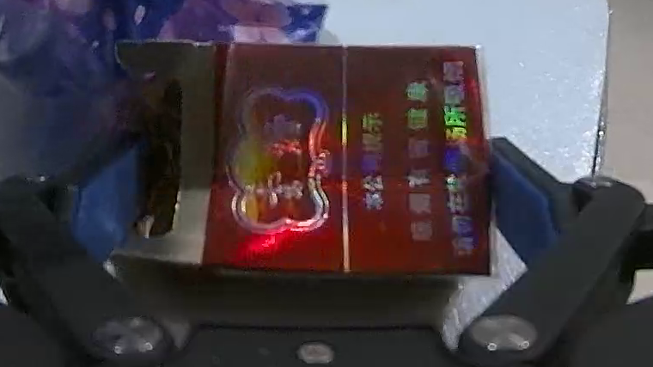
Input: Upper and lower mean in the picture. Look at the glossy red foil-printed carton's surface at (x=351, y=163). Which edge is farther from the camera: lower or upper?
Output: the upper edge
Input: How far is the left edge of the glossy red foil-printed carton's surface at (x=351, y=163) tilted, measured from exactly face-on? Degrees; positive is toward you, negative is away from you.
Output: 2
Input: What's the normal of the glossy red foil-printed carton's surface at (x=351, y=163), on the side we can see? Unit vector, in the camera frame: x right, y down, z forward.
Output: x=0.00, y=-0.27, z=-0.96
